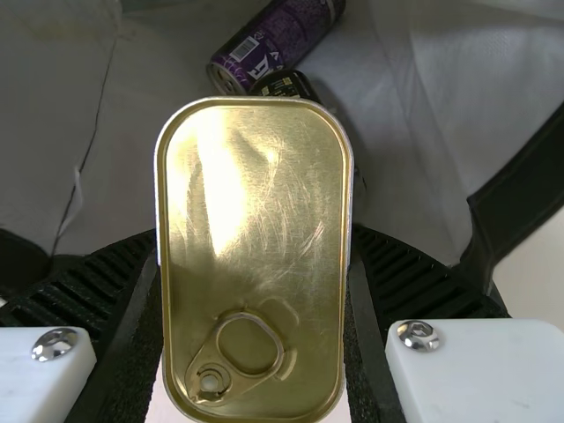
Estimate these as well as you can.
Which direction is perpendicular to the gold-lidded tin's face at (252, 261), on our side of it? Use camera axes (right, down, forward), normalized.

x=0.00, y=0.05, z=-1.00

